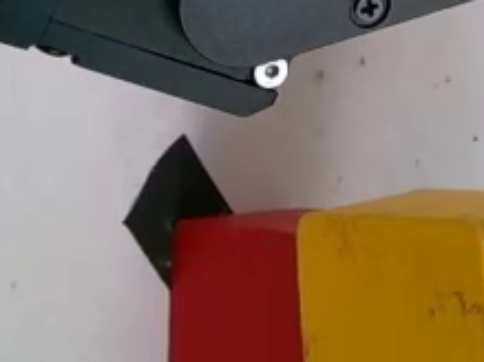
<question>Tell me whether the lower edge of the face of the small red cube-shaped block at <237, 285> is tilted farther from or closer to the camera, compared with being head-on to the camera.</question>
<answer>farther</answer>
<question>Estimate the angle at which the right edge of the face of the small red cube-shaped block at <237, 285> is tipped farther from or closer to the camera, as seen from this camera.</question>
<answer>closer by 45 degrees</answer>
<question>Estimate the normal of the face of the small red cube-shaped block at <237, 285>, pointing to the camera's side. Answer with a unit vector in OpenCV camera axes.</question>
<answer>[-0.69, 0.12, -0.71]</answer>
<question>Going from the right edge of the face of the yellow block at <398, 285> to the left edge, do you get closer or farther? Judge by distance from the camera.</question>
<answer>farther</answer>
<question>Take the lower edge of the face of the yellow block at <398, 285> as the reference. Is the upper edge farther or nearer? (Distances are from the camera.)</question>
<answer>nearer</answer>
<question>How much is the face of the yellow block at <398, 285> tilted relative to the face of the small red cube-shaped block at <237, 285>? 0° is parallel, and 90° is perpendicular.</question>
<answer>7 degrees</answer>
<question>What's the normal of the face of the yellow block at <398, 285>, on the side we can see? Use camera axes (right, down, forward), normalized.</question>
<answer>[-0.62, 0.22, -0.75]</answer>
